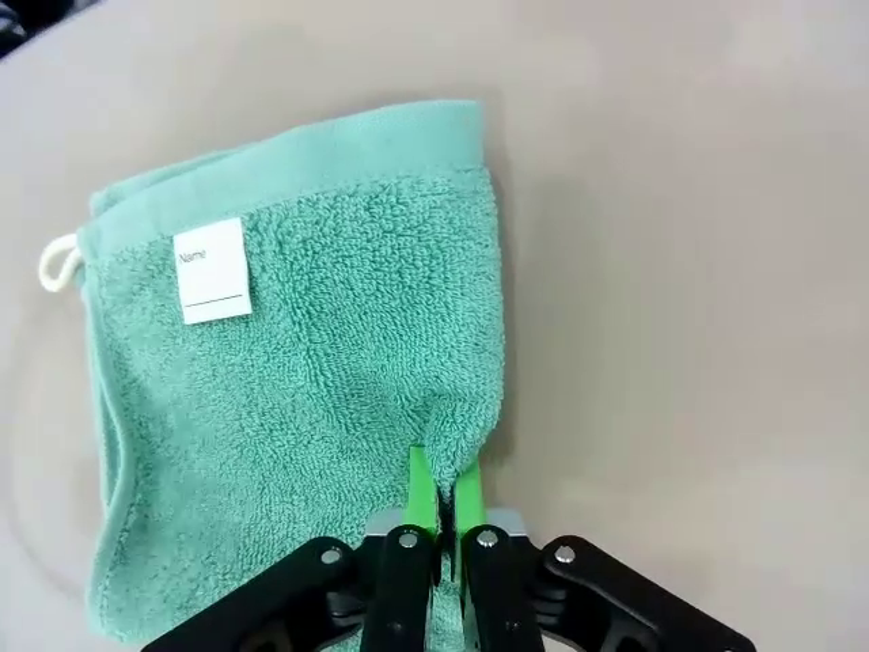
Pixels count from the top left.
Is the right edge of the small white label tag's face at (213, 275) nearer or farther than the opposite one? Nearer.
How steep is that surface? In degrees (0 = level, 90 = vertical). 4 deg.
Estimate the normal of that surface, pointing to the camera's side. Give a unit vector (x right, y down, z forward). x=-0.17, y=0.09, z=-0.98
